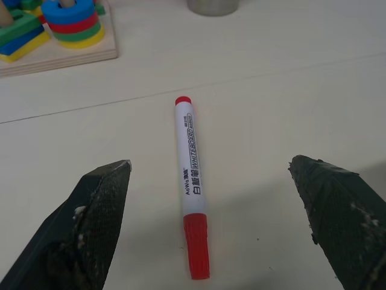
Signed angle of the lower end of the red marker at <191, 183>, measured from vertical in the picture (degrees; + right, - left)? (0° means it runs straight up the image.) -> 5
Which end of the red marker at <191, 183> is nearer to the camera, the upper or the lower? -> Lower.
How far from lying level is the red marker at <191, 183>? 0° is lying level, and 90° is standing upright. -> 1°.
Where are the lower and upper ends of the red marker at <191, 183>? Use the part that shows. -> <200, 279> and <183, 96>
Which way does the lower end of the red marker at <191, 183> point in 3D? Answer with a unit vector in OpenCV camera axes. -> [0.09, 0.80, -0.59]
